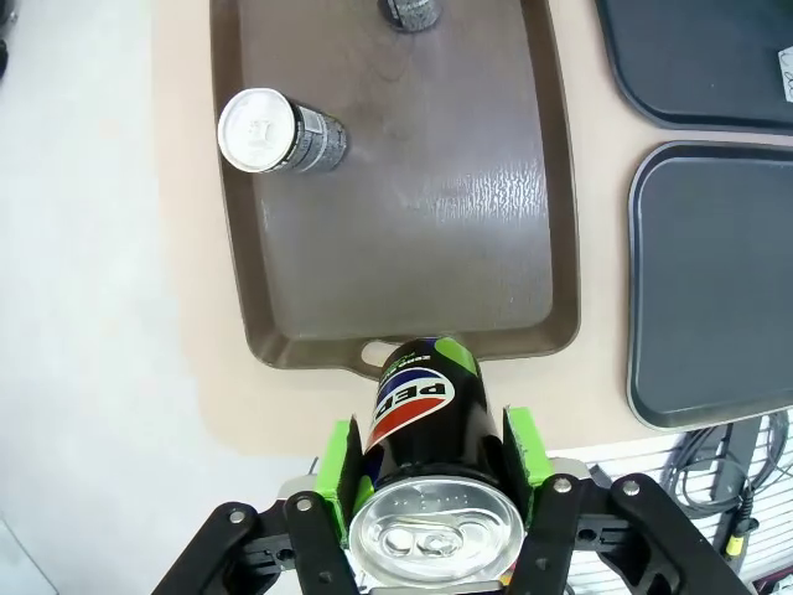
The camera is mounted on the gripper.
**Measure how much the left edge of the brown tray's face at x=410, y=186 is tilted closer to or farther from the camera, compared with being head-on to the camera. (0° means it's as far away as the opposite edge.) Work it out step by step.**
Normal (right, down, forward): [-0.14, 0.23, -0.96]
Result: 6 deg farther from the camera

